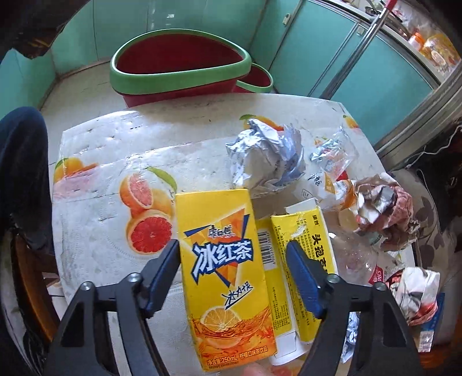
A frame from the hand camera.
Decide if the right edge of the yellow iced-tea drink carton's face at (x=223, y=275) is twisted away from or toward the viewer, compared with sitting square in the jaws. away
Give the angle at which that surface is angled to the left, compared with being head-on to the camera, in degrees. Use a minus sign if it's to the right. -9
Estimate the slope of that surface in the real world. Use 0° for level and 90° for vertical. 2 deg
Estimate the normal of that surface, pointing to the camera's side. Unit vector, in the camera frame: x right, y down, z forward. x=0.19, y=-0.42, z=-0.89
